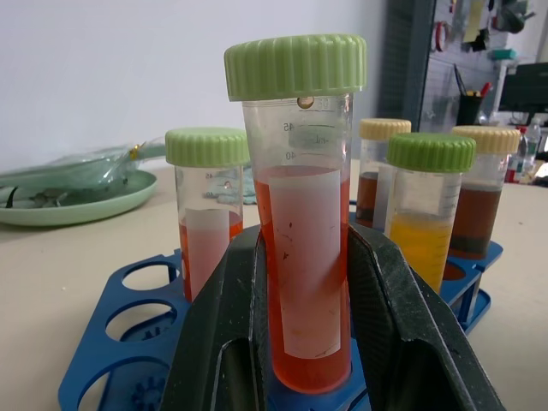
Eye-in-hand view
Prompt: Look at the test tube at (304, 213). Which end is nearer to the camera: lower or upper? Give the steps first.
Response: Ends: upper (297, 36); lower (310, 393)
Axis, lower to upper (right, down, forward): x=-0.06, y=-0.95, z=-0.30
Result: Upper.

